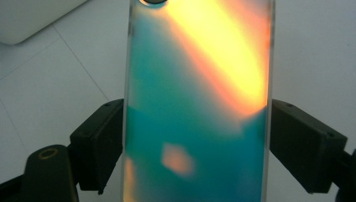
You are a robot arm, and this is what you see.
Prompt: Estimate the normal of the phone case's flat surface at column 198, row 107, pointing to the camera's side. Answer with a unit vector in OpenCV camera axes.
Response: (-0.01, 0.01, -1.00)

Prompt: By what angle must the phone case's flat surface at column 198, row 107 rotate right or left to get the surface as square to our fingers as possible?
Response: Turn it right by 1 deg

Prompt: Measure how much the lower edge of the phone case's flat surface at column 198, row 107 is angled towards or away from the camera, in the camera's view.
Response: Away by 3 deg

